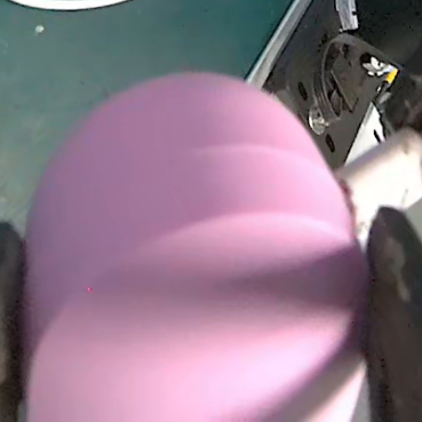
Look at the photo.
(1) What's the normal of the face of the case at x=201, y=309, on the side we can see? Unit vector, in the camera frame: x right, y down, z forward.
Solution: x=0.21, y=0.65, z=-0.73
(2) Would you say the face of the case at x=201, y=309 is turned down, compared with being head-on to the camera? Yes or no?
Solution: yes
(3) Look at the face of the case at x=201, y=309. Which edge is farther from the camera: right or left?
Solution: the right edge
